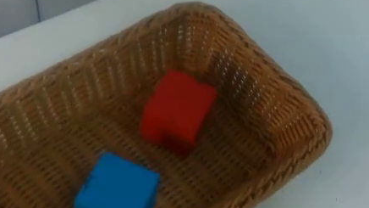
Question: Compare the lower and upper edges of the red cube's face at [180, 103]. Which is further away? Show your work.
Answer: Normal (right, down, forward): (0.14, -0.55, -0.82)
Result: The upper edge.

